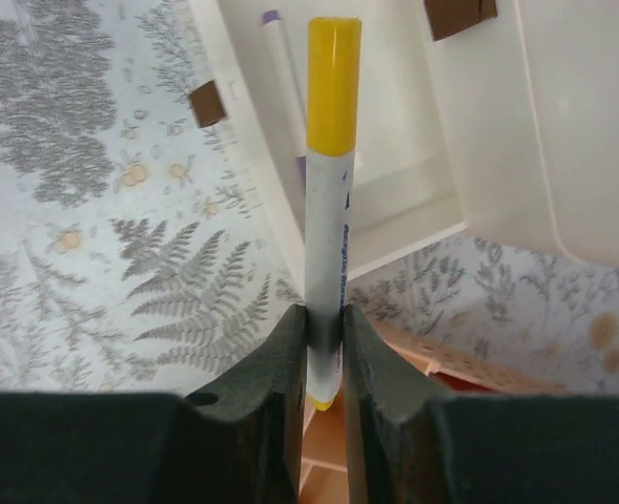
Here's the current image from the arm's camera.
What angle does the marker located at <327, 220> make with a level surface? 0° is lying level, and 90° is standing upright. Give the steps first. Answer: Ends: lower <320, 410>; upper <334, 17>
Axis, upper to lower (right, down, forward): (-0.01, 0.87, 0.49)
Up: (0.29, 0.17, -0.94)
Result: 19°
